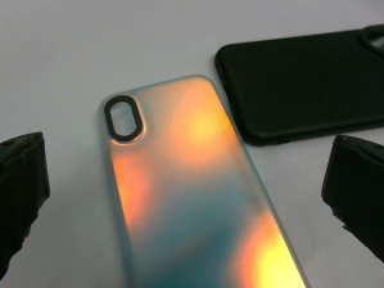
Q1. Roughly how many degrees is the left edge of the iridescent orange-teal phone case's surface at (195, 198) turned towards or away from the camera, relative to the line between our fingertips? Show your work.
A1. Normal (right, down, forward): [0.11, -0.43, -0.90]
Line between the fingertips: [0.99, 0.00, 0.12]
Result: 0°.

